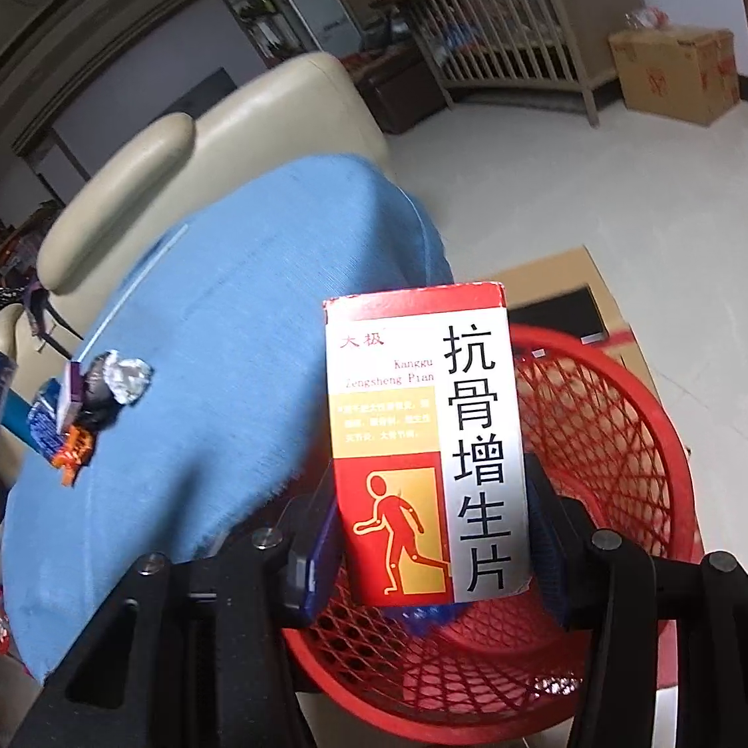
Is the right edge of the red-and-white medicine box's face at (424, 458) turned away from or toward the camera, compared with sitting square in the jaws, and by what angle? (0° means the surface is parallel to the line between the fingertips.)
0°
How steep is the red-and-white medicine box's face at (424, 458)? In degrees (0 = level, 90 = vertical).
40°
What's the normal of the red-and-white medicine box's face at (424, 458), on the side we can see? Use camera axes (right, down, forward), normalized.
x=-0.13, y=-0.09, z=-0.99
